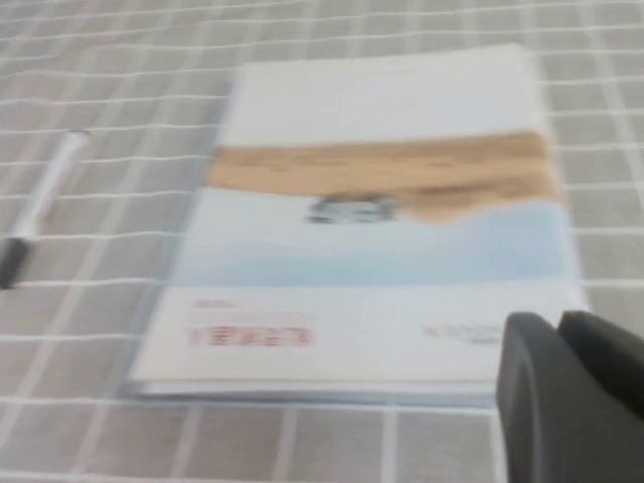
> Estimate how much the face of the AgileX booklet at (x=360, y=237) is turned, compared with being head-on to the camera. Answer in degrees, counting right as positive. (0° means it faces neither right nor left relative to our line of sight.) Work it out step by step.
Normal (right, down, forward): x=-0.12, y=-0.68, z=-0.72
Result: -5
